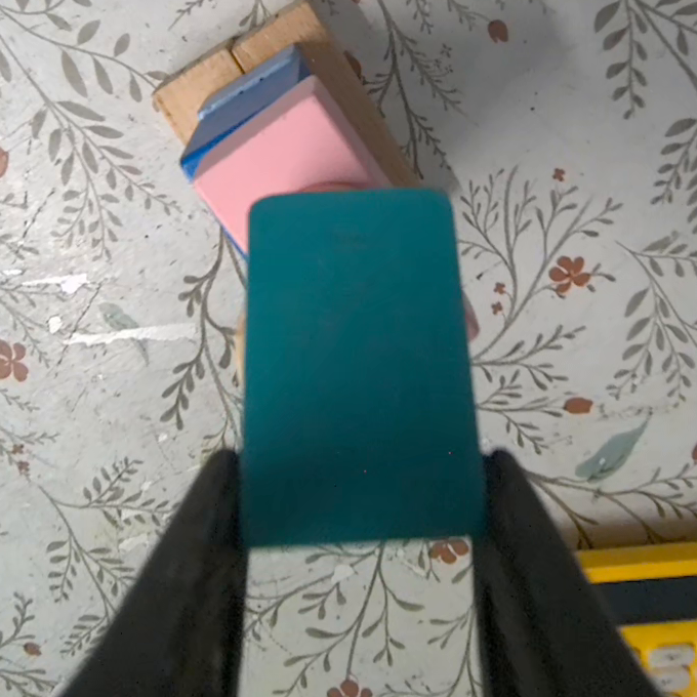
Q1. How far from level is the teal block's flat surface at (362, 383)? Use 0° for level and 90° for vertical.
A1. 42 degrees

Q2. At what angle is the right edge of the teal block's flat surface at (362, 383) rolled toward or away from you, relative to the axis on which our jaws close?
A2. away by 3 degrees

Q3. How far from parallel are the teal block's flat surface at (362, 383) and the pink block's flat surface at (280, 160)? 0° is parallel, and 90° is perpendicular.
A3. 42 degrees

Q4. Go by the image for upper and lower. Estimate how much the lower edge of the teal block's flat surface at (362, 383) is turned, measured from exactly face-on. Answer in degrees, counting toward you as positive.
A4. 6

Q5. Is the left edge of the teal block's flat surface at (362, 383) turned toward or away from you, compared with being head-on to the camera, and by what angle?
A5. toward by 3 degrees

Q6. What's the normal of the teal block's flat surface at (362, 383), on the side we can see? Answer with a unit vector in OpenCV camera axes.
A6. x=0.03, y=-0.14, z=-0.99

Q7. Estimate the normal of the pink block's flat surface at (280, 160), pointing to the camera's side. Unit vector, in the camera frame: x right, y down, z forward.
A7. x=0.05, y=0.55, z=-0.83

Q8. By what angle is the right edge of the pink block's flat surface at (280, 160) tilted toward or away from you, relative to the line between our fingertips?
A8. away by 3 degrees

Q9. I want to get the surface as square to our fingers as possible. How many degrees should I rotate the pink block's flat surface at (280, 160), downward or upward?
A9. turn it down by 12 degrees

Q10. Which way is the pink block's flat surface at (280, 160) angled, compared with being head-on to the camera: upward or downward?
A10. down

